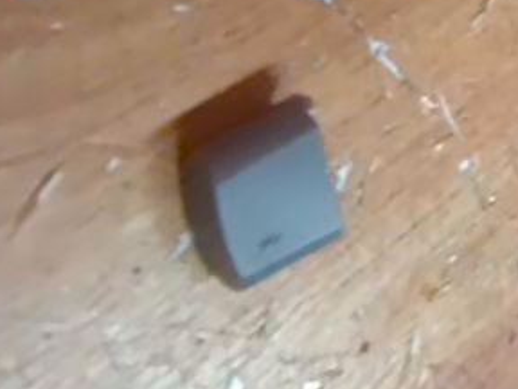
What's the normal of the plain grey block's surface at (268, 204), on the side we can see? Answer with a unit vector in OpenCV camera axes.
[0.51, 0.25, -0.82]

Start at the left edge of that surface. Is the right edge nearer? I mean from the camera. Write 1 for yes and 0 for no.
0

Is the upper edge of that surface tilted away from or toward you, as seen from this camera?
toward me

